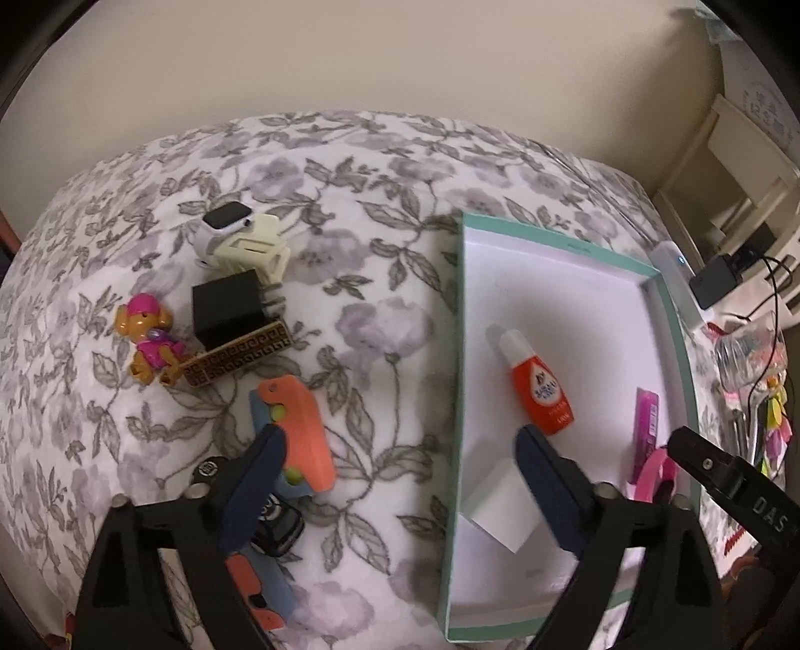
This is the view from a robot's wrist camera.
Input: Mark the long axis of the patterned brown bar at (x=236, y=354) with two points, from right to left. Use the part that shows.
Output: (x=289, y=330) and (x=185, y=379)
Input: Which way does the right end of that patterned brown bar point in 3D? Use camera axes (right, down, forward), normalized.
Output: (0.89, -0.38, 0.27)
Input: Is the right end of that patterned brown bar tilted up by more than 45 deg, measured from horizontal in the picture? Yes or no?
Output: No
